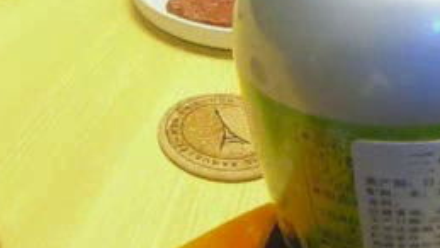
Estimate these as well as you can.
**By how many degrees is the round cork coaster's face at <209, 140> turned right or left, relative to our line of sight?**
Left by 6°

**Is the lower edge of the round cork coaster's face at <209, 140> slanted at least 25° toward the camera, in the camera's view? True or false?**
True

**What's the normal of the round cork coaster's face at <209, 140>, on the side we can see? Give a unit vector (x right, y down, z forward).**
x=-0.06, y=-0.70, z=-0.71

